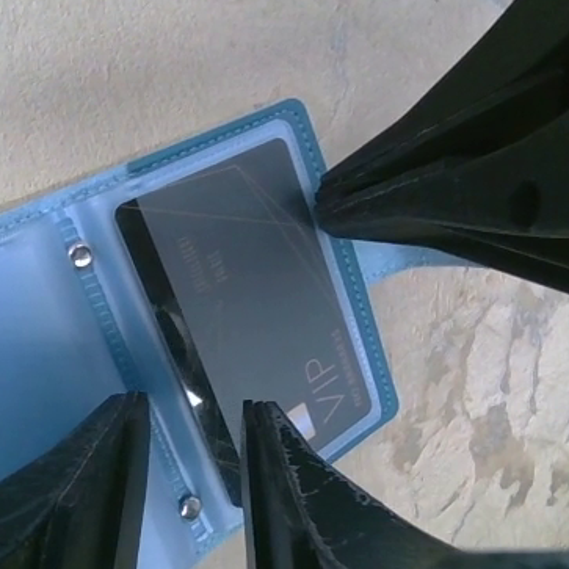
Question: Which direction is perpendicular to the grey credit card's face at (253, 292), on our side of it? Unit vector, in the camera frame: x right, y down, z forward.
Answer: [0.61, 0.01, -0.79]

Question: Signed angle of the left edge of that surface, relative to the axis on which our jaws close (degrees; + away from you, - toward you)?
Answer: -32

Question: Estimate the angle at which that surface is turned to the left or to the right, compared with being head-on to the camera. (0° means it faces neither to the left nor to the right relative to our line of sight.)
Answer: 35 deg right.

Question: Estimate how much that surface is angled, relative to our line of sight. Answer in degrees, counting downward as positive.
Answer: 1

